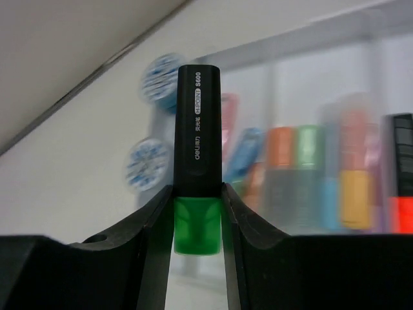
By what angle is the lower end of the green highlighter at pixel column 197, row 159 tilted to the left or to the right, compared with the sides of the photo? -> 1° to the left
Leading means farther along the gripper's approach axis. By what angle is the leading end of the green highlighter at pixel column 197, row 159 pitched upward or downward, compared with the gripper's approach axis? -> 26° upward
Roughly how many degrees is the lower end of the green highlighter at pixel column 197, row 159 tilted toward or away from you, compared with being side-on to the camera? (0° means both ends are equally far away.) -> 15° toward me
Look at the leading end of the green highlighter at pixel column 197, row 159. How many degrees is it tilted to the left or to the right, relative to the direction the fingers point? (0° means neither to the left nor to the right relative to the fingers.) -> 1° to the right
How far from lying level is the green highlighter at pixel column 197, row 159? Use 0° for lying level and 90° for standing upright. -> 4°
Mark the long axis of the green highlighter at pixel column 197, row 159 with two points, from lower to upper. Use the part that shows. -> column 195, row 254 and column 198, row 64
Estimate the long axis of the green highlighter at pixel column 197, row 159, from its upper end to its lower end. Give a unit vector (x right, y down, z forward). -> (-0.01, 0.97, -0.25)
